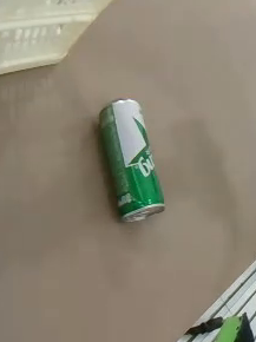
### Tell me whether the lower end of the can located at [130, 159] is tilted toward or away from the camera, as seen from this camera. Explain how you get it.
Ends: lower [144, 218]; upper [118, 99]
Axis, upper to lower (right, down, forward): [0.23, 0.93, -0.29]
Result: toward

